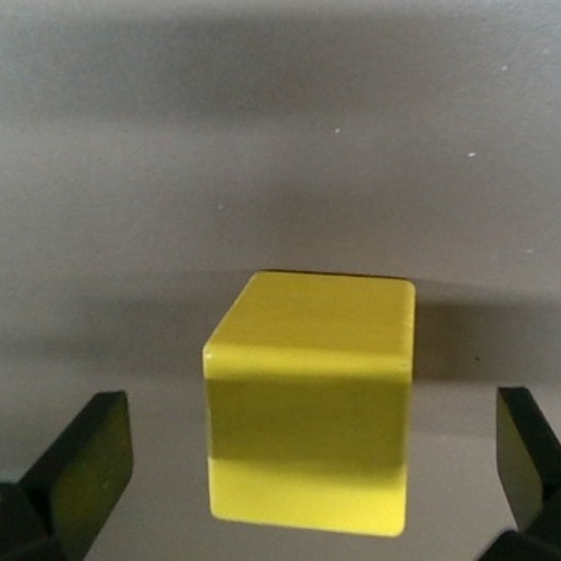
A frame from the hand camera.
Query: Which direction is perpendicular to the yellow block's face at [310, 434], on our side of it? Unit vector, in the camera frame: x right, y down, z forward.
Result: (-0.23, 0.36, -0.90)
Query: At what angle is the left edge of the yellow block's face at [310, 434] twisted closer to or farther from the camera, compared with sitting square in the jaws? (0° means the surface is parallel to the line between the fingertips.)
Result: Farther from the camera by 7°
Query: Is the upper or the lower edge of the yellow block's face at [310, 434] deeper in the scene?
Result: The lower edge
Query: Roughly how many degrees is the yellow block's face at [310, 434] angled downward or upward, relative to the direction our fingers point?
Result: Downward by 5°
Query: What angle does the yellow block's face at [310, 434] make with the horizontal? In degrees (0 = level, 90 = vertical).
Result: 2°
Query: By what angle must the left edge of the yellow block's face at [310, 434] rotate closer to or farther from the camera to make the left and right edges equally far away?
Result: Turn it closer to the camera by 13°
